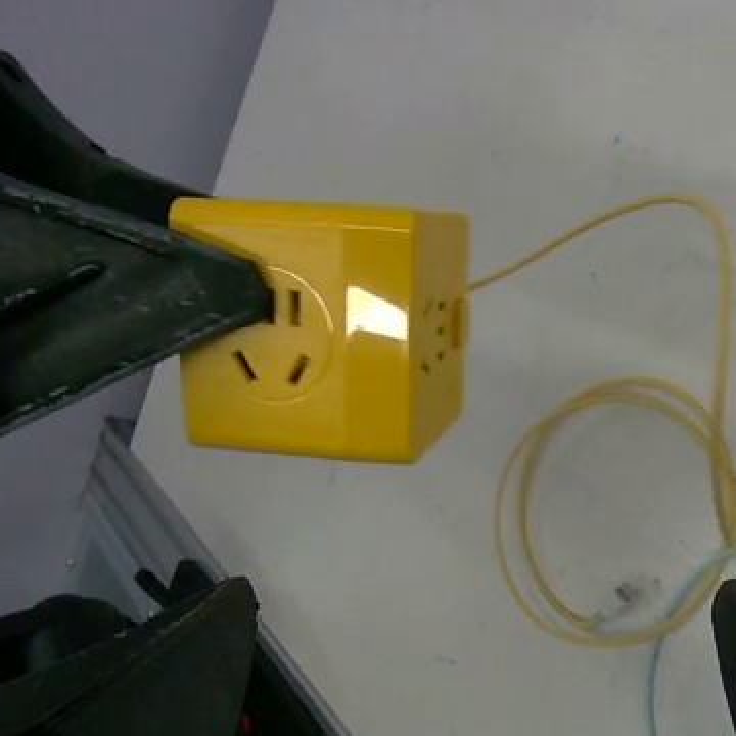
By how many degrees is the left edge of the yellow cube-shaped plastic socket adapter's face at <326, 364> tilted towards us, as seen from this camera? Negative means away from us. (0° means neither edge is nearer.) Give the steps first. Normal (right, down, forward): (-0.30, 0.10, -0.95)
Result: -20
